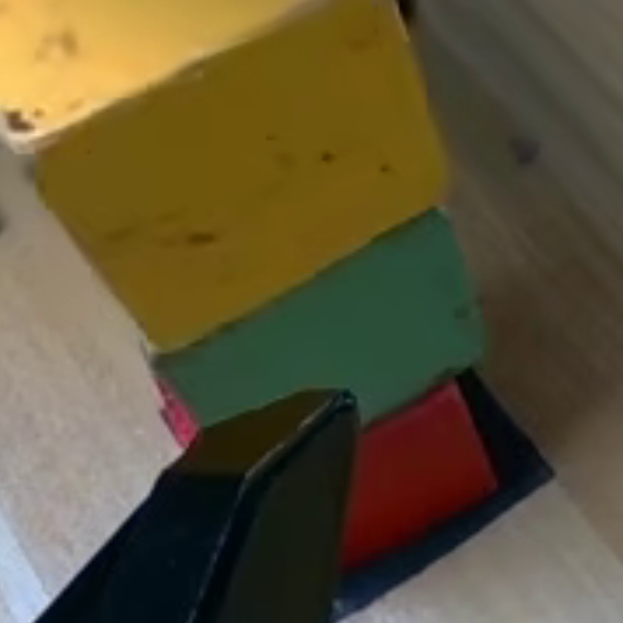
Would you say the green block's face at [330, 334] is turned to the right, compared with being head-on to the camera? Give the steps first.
Normal (right, down, forward): x=0.44, y=0.69, z=-0.57
Result: Yes.
